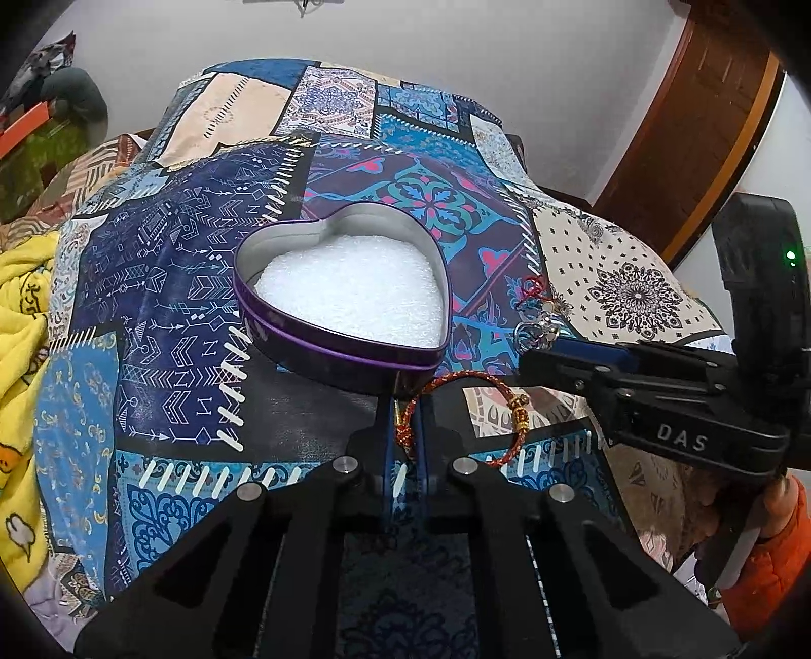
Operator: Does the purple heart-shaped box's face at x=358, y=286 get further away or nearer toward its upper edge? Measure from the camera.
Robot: further away
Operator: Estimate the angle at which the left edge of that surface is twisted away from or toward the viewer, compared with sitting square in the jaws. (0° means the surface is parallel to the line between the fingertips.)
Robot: toward the viewer by 7 deg
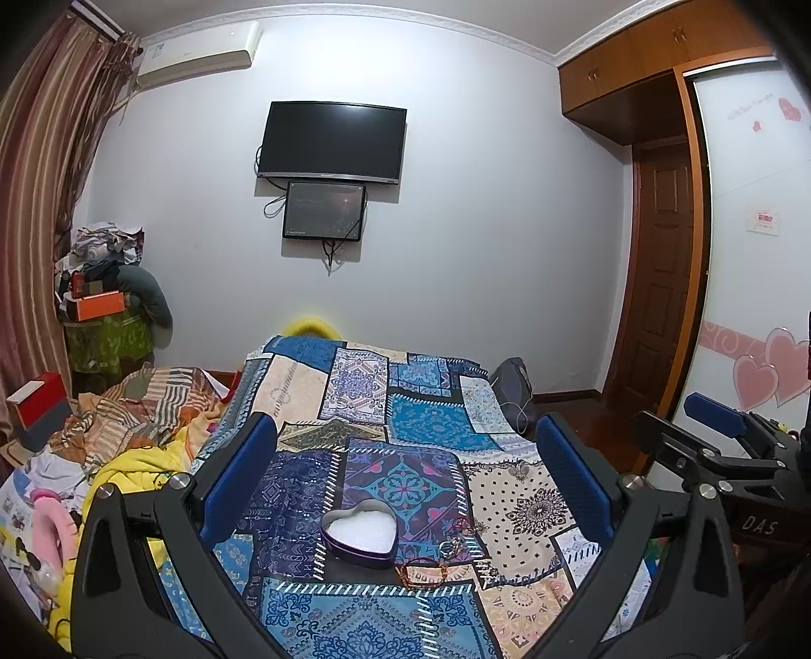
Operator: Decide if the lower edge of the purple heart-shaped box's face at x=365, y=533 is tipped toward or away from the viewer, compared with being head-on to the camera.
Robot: toward the viewer
